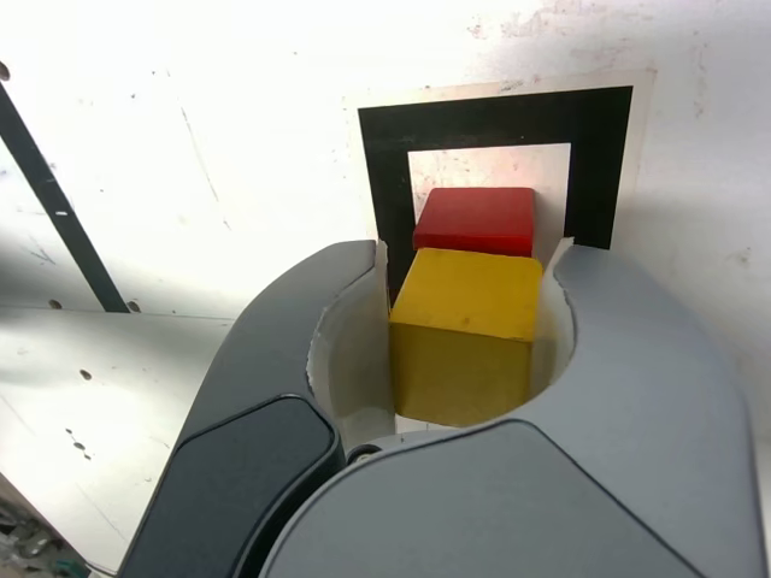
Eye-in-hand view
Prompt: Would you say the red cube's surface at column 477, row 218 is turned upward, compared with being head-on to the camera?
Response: yes

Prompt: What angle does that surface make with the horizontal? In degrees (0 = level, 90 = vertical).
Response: 89°

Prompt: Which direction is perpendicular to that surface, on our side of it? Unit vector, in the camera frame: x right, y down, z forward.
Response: (-0.11, -0.81, -0.58)

